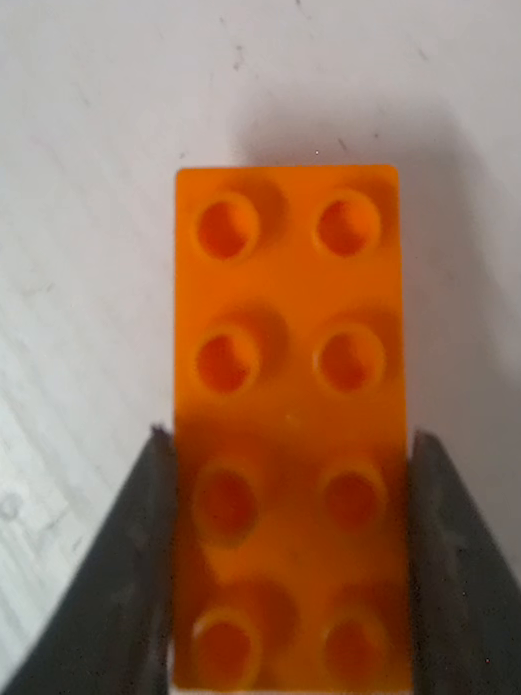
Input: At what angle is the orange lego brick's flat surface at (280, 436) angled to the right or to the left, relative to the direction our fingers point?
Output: 0°.
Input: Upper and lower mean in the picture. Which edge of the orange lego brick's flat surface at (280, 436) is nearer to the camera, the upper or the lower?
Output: Upper.
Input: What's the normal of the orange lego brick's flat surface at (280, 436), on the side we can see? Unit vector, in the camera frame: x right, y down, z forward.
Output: x=-0.02, y=0.10, z=-0.99
